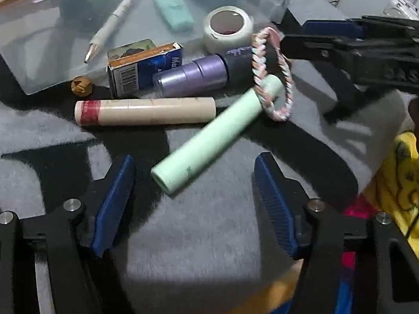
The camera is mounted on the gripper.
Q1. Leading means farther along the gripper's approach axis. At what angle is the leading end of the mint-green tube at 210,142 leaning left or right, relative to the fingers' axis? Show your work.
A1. Ends: right 259,96; left 159,186
Axis, left to right (right, down, forward): x=0.66, y=-0.62, z=0.42
Fingers: x=-0.07, y=-0.50, z=0.86
Result: right by 48°

